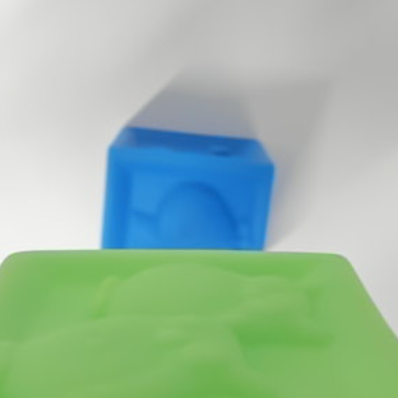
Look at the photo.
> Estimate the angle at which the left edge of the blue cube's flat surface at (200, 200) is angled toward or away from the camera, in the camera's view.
2 deg toward
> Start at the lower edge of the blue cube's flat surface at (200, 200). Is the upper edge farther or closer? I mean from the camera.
closer
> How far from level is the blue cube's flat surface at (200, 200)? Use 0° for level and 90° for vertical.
1 deg
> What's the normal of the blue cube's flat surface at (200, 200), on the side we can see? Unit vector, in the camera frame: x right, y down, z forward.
[0.03, 0.21, -0.98]
